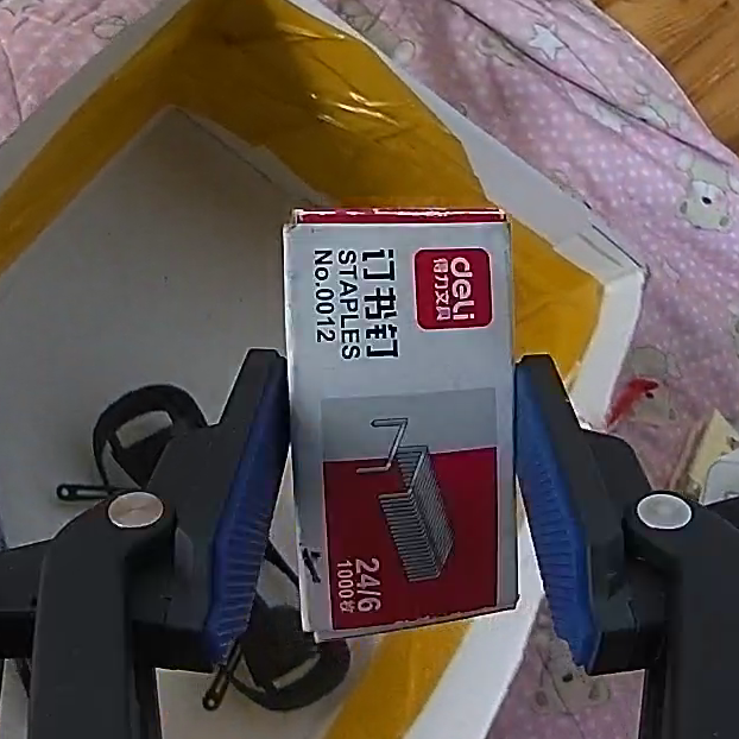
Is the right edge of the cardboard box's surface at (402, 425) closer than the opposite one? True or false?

false

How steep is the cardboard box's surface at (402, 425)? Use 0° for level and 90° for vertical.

21 degrees

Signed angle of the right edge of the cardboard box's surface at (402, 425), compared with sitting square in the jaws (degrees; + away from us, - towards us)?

12

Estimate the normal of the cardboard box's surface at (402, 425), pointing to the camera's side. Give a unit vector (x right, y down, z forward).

[0.19, 0.07, -0.98]

